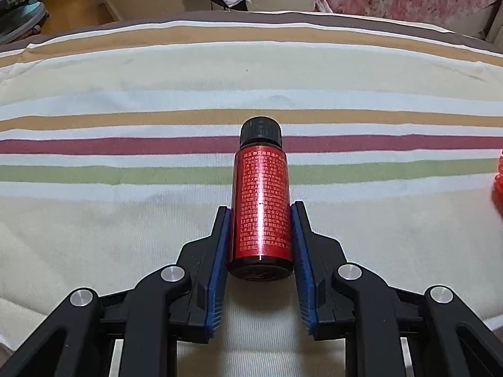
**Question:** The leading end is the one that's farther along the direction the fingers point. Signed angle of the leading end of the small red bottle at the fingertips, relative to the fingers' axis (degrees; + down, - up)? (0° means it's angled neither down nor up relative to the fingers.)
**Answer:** -32

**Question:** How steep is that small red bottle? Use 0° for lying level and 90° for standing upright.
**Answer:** 3°

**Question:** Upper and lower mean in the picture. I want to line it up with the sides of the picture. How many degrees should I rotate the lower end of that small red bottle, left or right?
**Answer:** turn it left by 2°

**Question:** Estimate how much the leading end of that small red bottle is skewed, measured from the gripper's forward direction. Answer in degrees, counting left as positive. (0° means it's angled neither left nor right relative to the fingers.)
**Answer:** 1

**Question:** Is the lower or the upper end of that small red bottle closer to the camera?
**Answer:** lower

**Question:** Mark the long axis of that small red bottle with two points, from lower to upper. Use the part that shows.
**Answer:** (x=263, y=280) and (x=258, y=116)

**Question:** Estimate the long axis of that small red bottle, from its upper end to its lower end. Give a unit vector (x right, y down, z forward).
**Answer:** (0.00, 0.83, -0.56)

